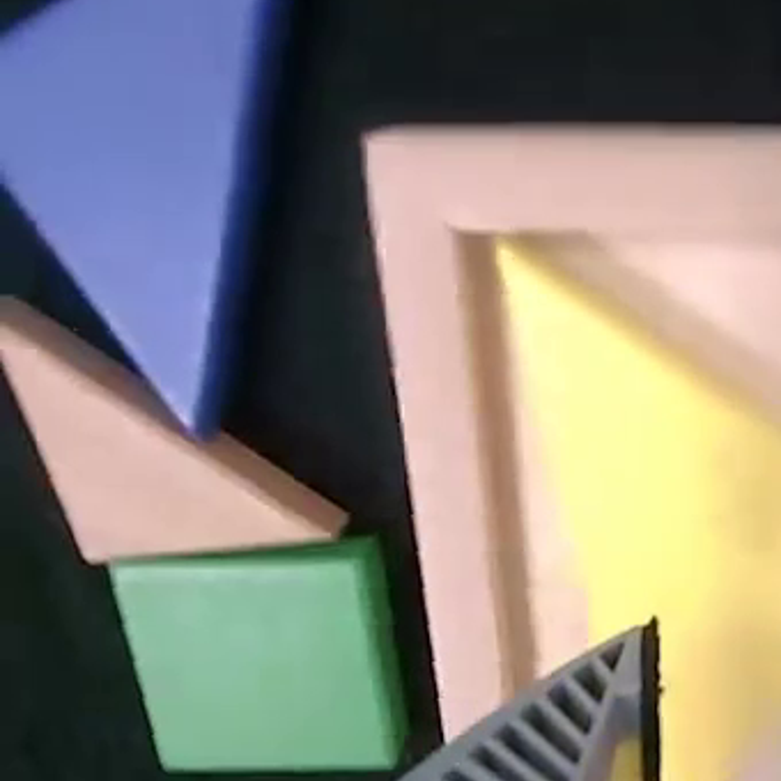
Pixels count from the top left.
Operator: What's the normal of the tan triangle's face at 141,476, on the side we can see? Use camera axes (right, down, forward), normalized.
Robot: [-0.29, 0.32, -0.90]
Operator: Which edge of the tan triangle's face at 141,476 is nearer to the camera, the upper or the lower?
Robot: Upper
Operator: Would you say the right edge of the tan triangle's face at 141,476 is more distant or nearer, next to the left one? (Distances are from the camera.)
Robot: Nearer
